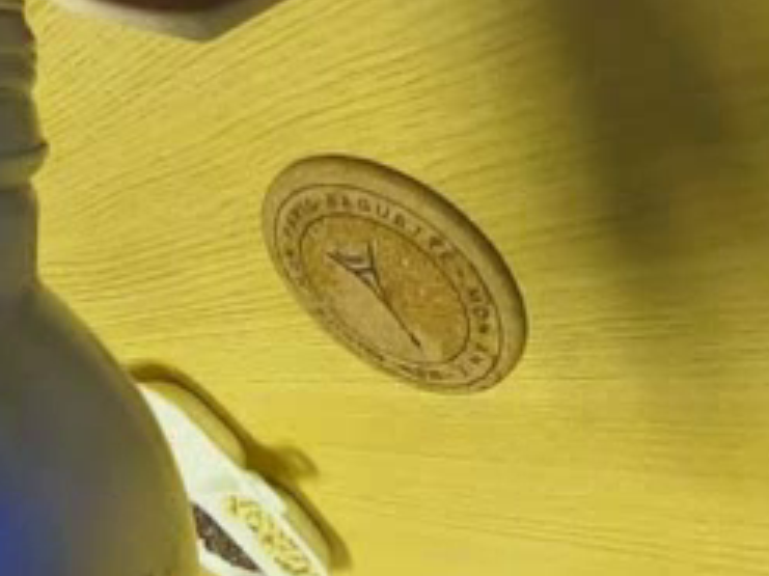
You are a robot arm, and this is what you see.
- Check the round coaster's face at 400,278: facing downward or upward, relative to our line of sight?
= Down
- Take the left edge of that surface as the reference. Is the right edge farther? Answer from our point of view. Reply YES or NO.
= NO
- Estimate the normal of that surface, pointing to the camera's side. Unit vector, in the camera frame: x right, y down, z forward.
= [-0.52, 0.64, -0.56]
